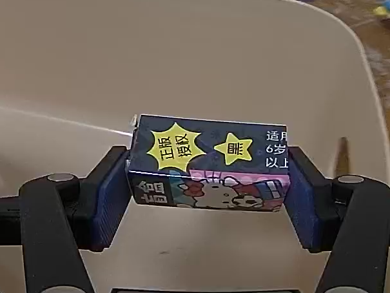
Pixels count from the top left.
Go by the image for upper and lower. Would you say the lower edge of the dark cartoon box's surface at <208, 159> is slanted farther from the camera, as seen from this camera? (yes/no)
no

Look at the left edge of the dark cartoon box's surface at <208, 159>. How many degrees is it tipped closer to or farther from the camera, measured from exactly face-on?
4° closer

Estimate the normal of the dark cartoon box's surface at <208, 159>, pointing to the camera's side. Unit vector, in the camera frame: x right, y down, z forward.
(0.03, -0.65, -0.76)

